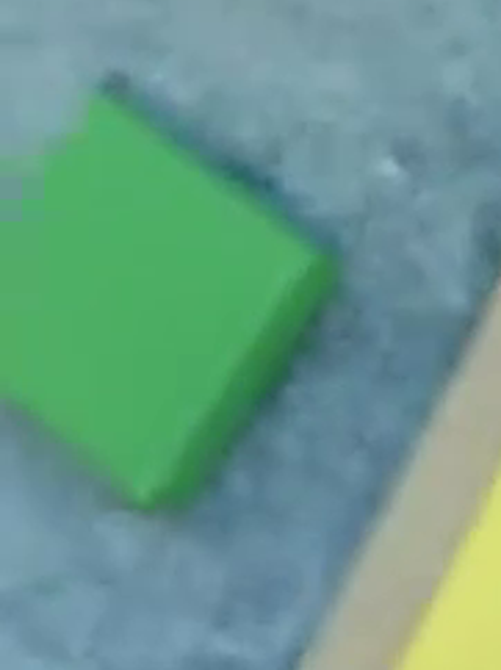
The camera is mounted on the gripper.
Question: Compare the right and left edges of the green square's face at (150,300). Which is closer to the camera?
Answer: The right edge

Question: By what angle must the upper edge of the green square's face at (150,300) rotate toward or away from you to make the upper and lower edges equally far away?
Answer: Turn it toward me by 10°

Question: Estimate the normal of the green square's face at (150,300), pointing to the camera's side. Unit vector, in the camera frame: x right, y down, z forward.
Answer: (-0.55, -0.12, -0.83)

